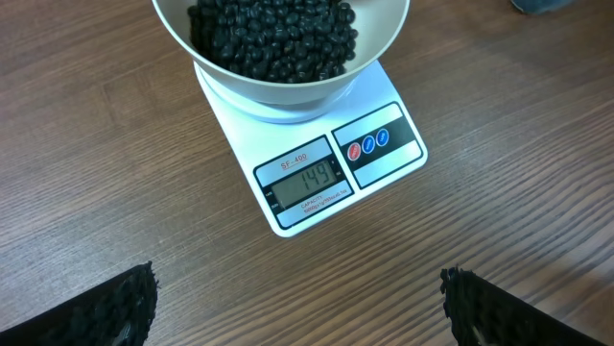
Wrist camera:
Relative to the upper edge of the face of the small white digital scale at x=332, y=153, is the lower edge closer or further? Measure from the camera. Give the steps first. Normal (right, down, forward): (0.15, -0.13, -0.98)
Result: closer
